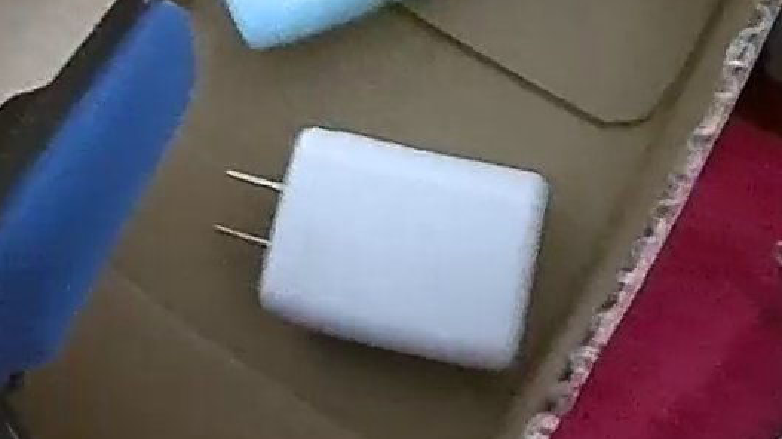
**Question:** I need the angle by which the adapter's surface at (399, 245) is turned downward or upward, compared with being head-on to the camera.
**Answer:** 4° upward

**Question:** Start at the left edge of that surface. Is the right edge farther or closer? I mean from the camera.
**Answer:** Closer

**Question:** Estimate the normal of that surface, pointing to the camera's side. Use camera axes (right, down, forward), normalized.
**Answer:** (-0.15, -0.09, -0.99)

